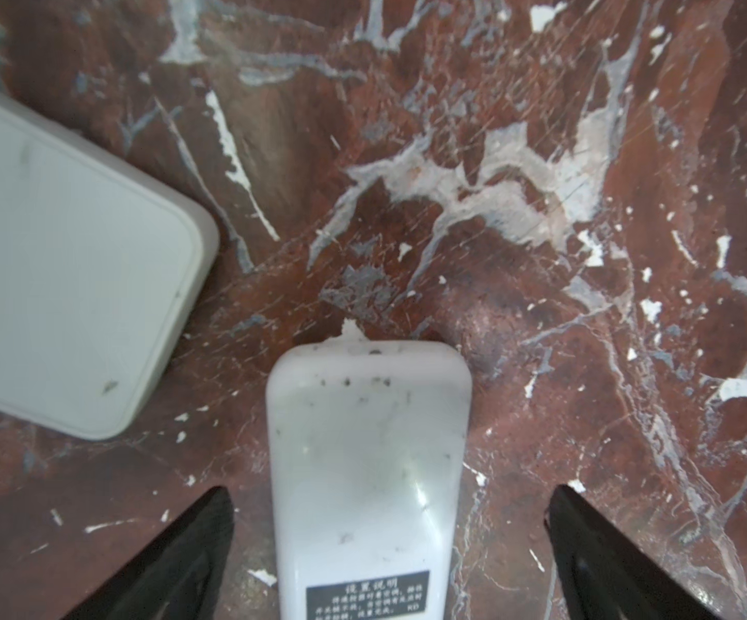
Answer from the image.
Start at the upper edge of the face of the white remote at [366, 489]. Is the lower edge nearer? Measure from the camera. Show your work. Normal (right, down, forward): [0.11, 0.30, -0.95]
Result: Nope.
